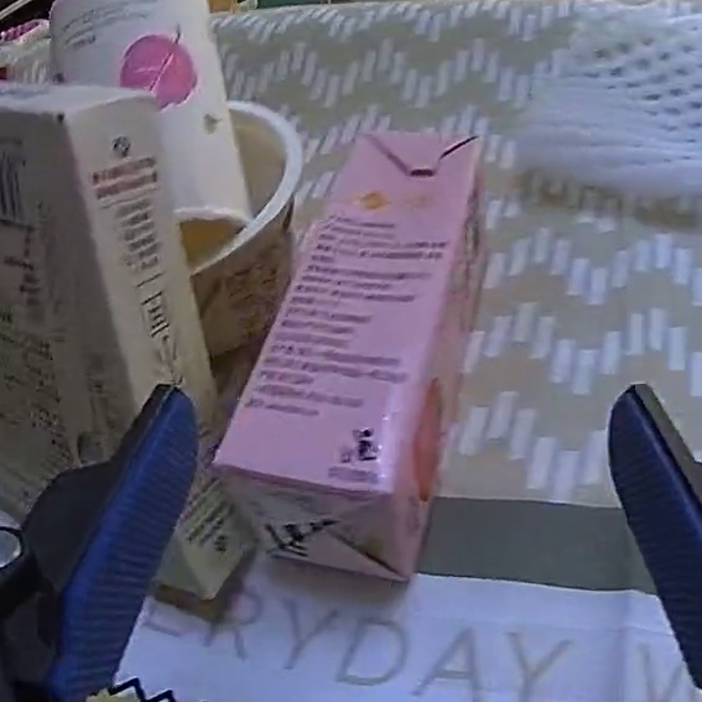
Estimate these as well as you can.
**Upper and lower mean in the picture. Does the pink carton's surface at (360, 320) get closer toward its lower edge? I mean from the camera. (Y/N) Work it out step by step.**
Normal (right, down, forward): x=-0.15, y=-0.64, z=-0.75
Result: Y

